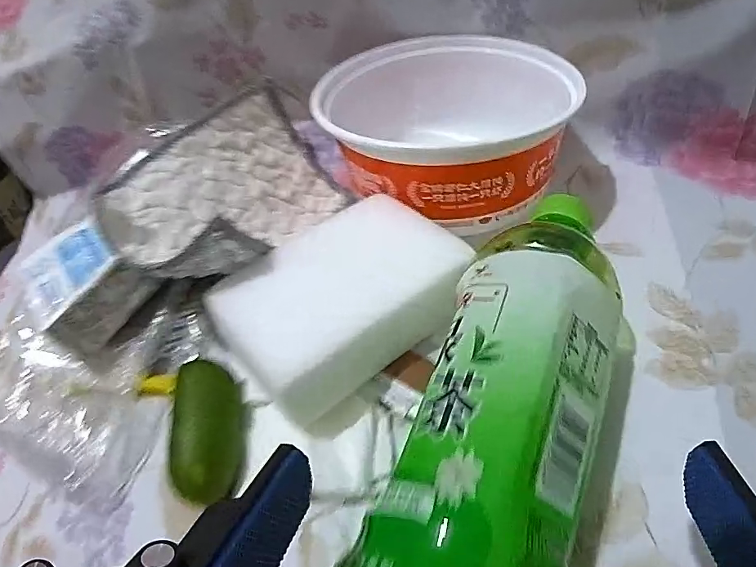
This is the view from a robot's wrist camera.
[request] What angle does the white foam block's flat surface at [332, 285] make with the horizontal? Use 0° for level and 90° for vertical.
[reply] 7°
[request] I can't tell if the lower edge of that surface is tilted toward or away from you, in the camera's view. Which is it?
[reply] toward
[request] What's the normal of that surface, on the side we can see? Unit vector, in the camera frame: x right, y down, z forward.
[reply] x=-0.13, y=-0.69, z=-0.71
